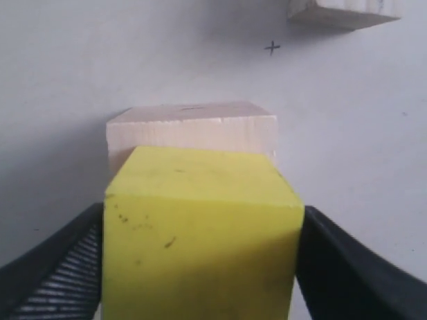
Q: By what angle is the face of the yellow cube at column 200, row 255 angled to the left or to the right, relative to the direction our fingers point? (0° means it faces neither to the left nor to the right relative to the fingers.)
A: right by 2°
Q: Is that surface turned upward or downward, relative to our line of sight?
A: down
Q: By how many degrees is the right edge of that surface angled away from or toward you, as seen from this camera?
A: away by 2°
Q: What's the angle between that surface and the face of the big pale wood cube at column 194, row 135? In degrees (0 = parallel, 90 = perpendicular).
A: 1°
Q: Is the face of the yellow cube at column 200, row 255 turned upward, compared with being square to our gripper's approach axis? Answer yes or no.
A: yes
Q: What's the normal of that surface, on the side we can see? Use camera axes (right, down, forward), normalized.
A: (0.06, 0.23, -0.97)
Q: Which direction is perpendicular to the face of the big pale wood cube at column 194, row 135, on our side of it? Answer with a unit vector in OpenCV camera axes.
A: (0.07, 0.21, -0.98)
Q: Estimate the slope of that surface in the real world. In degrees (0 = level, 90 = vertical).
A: 3°
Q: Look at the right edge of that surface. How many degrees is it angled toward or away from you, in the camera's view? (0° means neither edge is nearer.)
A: away by 1°
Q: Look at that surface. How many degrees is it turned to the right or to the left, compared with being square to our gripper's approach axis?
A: right by 2°
